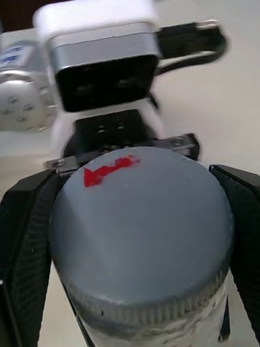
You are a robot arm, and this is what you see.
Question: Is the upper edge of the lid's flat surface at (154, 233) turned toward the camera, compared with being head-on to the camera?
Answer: no

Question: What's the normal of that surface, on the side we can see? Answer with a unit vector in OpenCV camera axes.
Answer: [-0.04, -0.61, -0.79]

